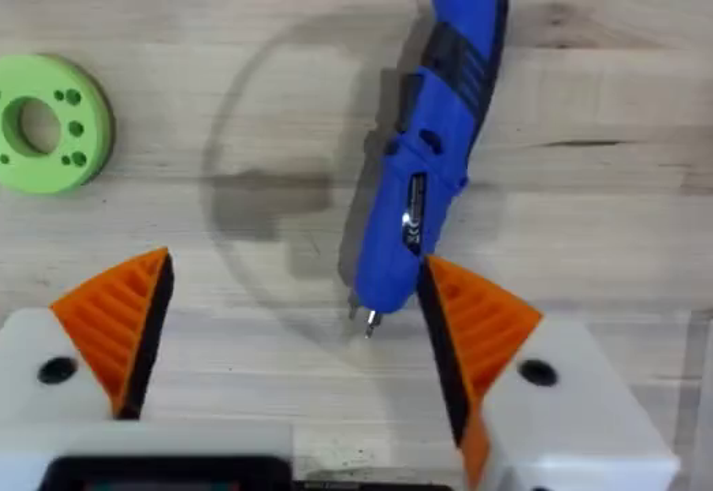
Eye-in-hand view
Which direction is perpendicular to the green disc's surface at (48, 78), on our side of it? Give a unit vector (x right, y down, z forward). x=0.10, y=0.30, z=-0.95
